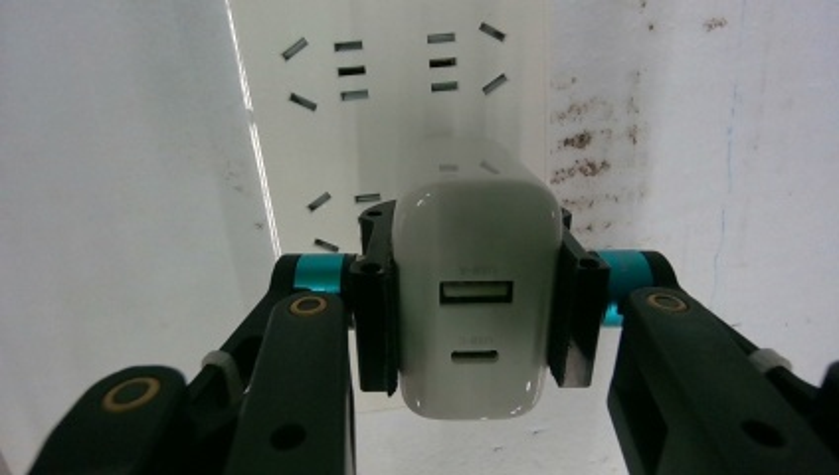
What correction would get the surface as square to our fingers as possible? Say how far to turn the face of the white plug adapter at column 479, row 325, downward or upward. 0 deg
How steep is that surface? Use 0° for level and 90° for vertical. 3 deg
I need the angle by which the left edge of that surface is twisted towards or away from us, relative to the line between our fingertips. 2 deg towards
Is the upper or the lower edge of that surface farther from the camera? lower
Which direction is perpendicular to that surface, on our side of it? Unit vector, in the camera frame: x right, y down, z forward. [0.03, 0.30, -0.95]
